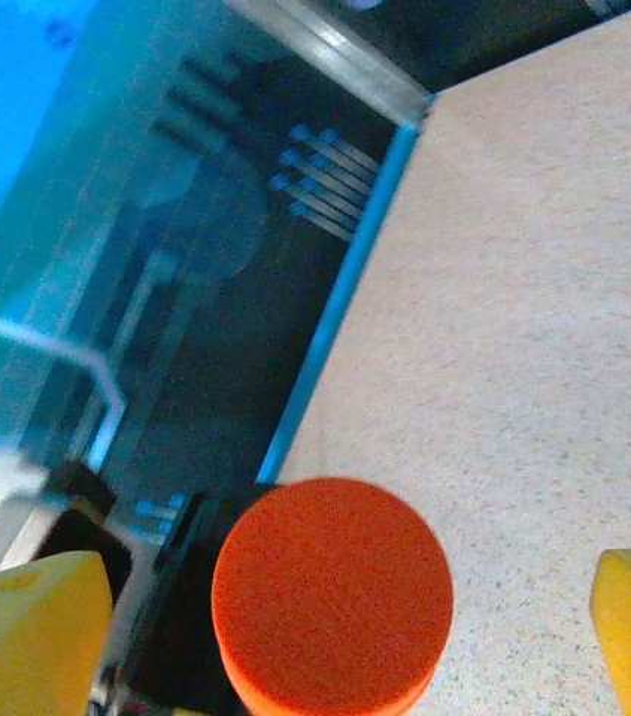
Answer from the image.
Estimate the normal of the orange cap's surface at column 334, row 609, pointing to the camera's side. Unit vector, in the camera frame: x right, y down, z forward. (0.00, -0.62, -0.78)
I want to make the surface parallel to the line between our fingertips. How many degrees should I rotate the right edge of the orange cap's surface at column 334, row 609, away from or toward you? turn it toward me by 3°
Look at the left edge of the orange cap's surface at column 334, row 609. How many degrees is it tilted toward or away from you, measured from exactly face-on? toward by 2°
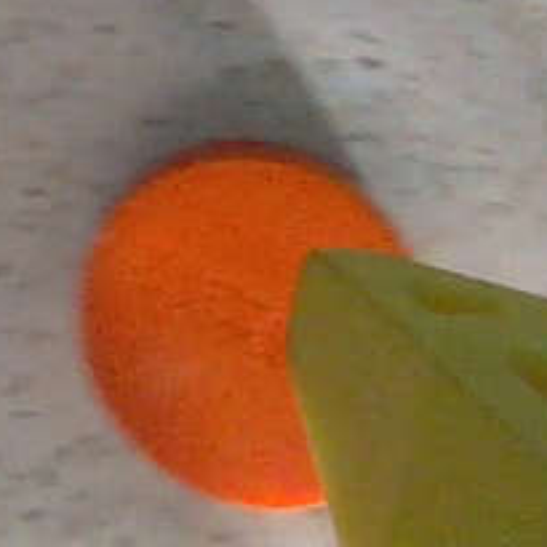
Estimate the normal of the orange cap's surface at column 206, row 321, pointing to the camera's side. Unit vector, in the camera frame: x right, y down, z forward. (0.02, 0.20, -0.98)
